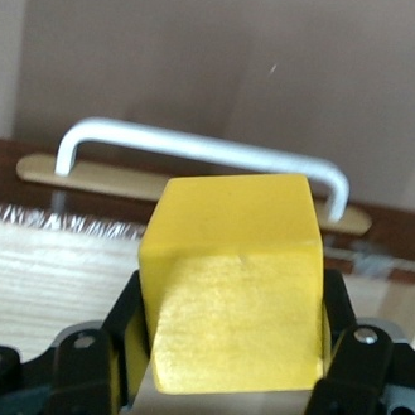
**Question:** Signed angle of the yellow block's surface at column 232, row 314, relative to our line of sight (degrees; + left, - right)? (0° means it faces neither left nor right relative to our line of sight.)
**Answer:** 5

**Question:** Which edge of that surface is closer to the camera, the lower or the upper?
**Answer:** upper

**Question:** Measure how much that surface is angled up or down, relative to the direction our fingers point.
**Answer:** down by 7°

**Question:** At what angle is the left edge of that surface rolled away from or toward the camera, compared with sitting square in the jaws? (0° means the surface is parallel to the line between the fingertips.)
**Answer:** away by 1°

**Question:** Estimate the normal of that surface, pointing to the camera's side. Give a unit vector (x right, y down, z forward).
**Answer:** (-0.12, 0.41, -0.91)

